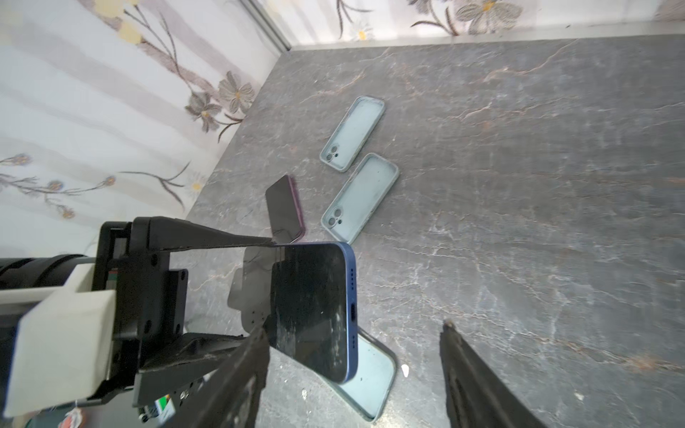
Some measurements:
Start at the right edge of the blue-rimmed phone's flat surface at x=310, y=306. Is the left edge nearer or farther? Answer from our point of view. Farther
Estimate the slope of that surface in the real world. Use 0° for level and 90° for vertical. 20 degrees
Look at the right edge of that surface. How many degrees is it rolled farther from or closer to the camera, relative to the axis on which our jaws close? Closer to the camera by 44 degrees
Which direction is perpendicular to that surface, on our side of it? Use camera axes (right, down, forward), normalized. x=-0.71, y=-0.08, z=-0.70
